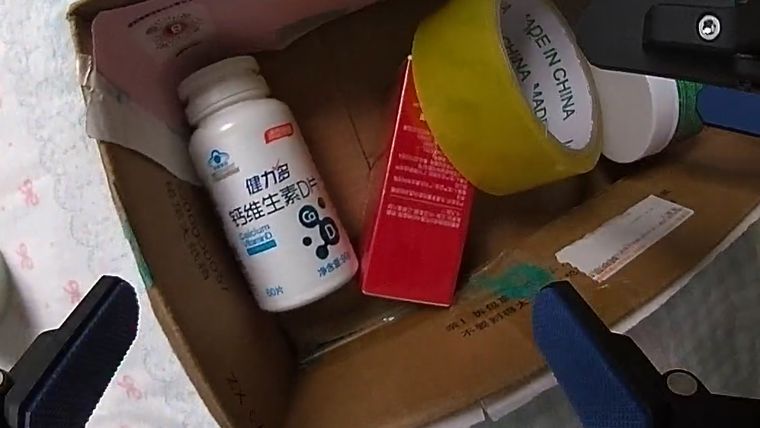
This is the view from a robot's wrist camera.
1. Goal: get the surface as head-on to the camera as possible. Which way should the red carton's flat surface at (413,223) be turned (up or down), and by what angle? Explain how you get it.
Normal (right, down, forward): [0.19, 0.06, -0.98]
Result: turn it up by 5°
